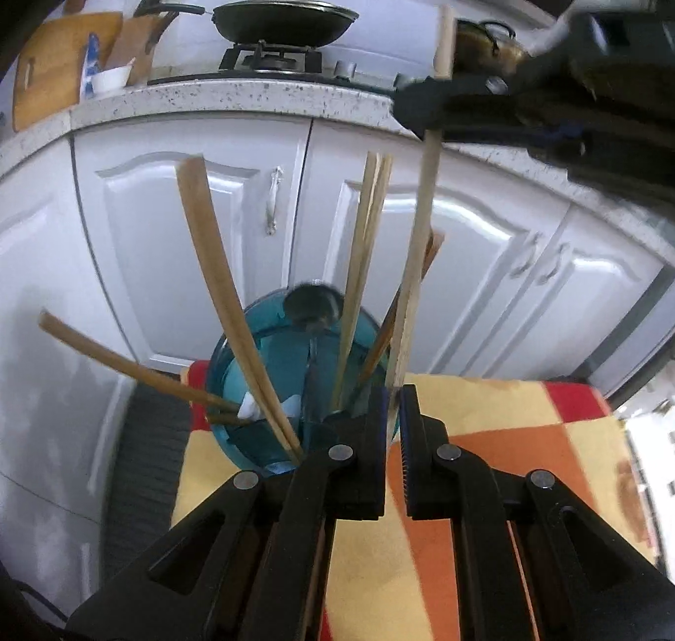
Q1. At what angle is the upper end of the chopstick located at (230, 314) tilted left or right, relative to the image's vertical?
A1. left by 20°

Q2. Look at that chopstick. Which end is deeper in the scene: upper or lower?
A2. lower

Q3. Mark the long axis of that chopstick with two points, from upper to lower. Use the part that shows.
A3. (189, 157) and (299, 461)

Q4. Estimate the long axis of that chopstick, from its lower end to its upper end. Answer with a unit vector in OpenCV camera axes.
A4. [-0.18, -0.85, -0.49]

